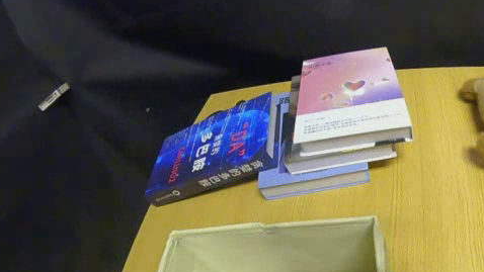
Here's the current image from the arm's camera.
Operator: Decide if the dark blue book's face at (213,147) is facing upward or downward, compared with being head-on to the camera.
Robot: up
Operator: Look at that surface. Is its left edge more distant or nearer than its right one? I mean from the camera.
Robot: more distant
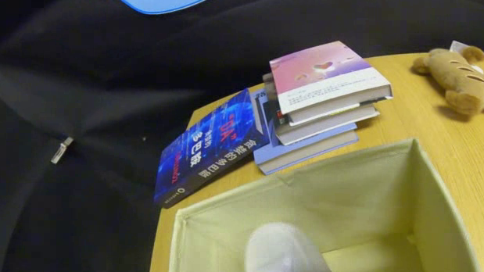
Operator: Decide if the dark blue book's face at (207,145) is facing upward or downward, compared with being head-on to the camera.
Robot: up
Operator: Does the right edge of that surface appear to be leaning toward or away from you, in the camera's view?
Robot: toward
